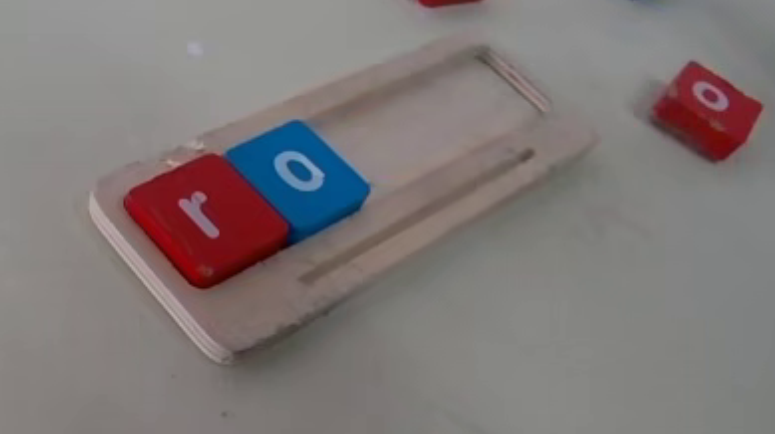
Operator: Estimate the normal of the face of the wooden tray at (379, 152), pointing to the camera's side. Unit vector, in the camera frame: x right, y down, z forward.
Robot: (0.45, -0.64, -0.63)
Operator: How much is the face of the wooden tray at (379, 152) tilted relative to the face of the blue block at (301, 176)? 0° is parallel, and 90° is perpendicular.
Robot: 3 degrees
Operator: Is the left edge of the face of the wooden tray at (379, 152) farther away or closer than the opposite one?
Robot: closer
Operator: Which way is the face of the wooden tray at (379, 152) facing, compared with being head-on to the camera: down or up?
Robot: up
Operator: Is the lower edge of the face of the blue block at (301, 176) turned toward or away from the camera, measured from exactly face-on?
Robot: toward
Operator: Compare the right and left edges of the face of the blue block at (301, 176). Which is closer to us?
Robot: left
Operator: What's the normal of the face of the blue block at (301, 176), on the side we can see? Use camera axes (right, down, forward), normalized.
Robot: (0.41, -0.65, -0.64)
